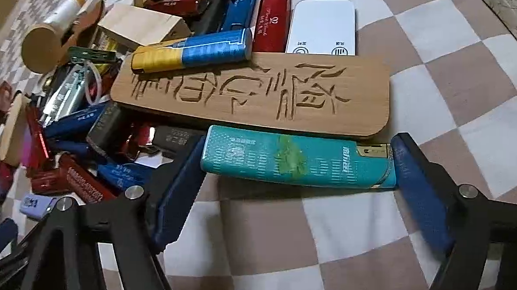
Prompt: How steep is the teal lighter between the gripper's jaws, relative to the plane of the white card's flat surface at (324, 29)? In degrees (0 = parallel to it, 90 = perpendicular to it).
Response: 13°

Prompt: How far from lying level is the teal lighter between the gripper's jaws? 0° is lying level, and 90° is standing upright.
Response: 16°

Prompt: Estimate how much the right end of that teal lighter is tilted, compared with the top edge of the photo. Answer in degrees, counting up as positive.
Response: -7

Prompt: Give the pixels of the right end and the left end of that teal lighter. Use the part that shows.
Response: (397, 169) and (203, 145)

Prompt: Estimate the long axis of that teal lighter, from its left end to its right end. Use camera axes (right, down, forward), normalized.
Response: (0.98, 0.15, -0.14)

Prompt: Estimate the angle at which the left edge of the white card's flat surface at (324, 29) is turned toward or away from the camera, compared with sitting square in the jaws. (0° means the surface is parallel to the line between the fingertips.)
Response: 10° away from the camera

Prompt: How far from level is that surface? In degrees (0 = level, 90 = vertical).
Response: 4°

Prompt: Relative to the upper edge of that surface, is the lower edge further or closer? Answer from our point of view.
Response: closer

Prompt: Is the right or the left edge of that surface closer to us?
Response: the right edge

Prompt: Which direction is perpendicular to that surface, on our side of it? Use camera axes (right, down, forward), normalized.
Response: (-0.31, -0.31, -0.90)

